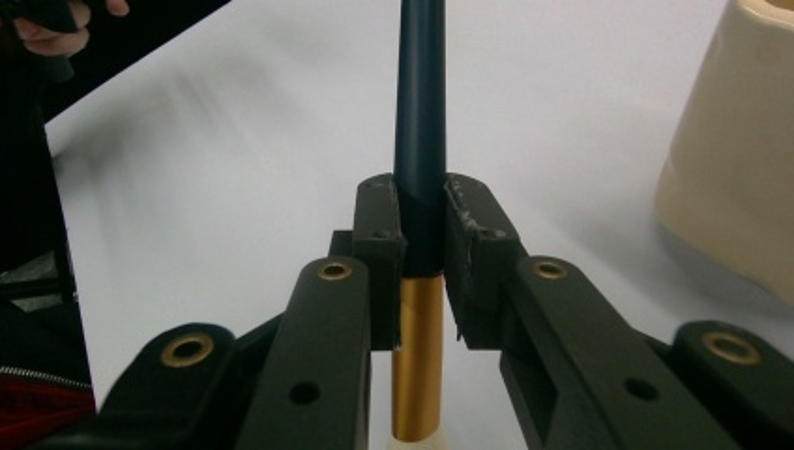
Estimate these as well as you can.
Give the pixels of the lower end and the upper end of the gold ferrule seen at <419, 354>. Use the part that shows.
<413, 442> and <424, 275>

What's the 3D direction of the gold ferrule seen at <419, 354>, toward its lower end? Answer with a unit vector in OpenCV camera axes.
(-0.06, 0.99, 0.08)

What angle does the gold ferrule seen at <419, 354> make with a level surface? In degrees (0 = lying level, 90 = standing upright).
35 degrees

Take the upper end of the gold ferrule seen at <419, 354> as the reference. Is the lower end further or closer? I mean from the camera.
Further

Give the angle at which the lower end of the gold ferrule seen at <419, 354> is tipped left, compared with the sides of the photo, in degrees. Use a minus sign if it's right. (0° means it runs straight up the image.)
4

